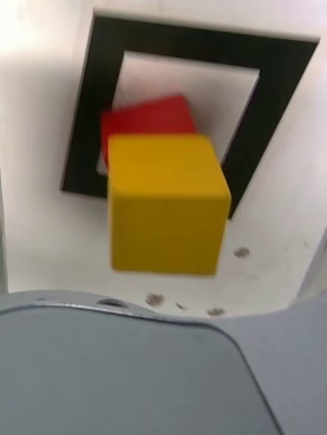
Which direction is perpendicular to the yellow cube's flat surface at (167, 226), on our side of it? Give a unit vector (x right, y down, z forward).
[0.11, 0.62, -0.77]
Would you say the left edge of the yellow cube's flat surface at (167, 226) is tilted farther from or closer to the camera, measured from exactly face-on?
Closer to the camera
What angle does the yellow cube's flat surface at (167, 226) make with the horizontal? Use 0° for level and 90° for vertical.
3 degrees
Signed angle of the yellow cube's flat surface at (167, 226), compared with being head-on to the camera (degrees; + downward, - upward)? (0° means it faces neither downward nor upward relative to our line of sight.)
40
